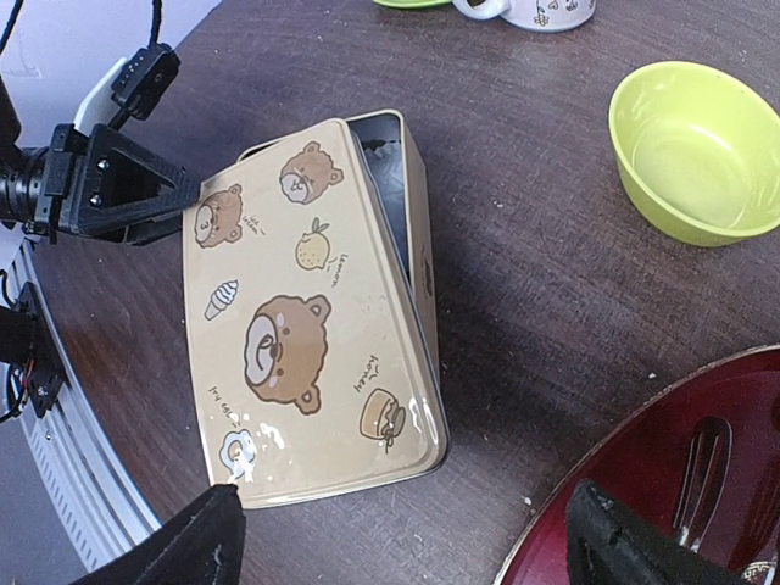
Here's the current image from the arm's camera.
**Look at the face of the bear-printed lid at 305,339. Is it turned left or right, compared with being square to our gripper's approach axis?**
Left.

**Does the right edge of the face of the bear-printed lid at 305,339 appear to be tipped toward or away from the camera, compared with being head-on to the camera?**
Toward.

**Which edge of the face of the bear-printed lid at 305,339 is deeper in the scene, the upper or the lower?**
Upper.

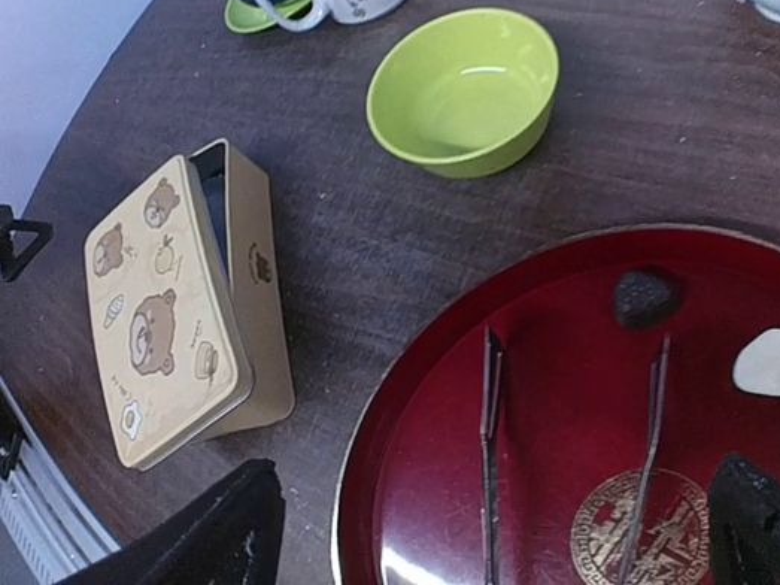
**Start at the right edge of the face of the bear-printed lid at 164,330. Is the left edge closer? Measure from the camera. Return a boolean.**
False

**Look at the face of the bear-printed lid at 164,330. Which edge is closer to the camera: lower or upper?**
Lower.

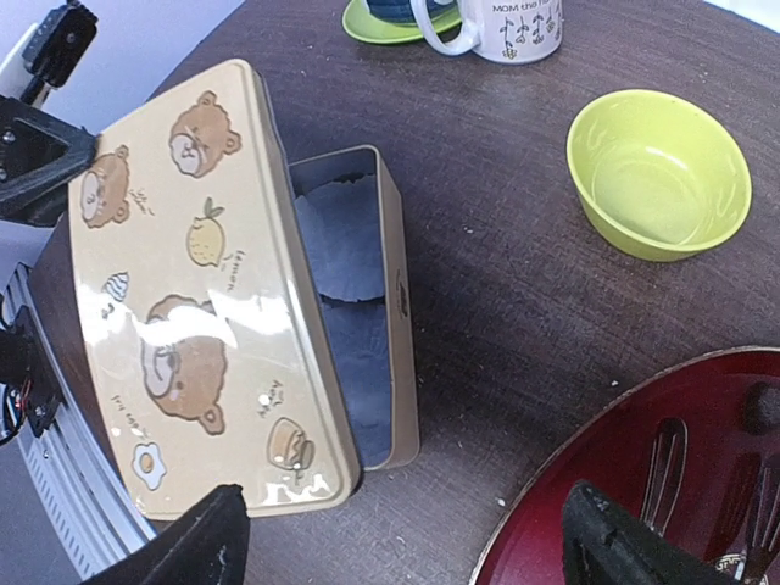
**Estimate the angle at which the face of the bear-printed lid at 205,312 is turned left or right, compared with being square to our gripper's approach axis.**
Left by 10 degrees.

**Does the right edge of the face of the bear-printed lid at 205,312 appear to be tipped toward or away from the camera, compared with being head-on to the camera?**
Toward.

